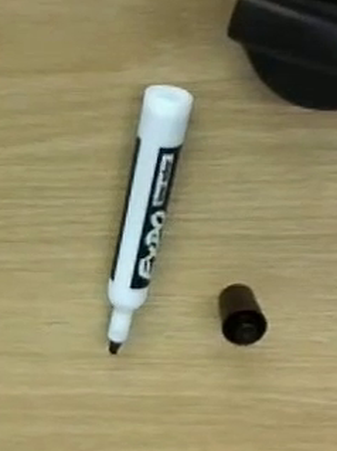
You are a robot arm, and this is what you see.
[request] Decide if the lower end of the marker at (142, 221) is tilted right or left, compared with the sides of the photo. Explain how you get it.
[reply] Ends: lower (113, 352); upper (173, 86)
Result: Left
